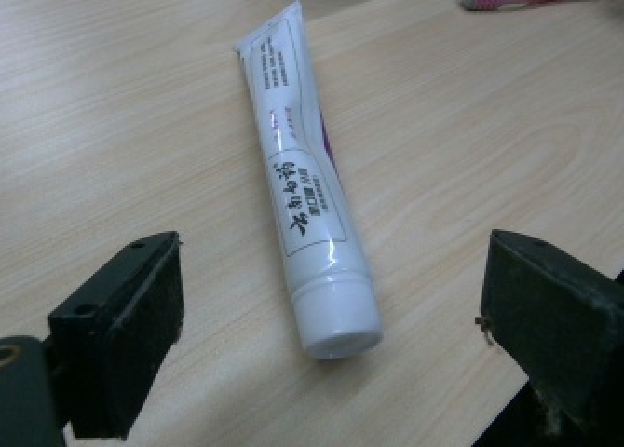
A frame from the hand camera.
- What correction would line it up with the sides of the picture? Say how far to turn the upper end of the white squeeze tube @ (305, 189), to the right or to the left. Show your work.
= Ends: upper (261, 11); lower (345, 356)
Result: Turn it 14° right.
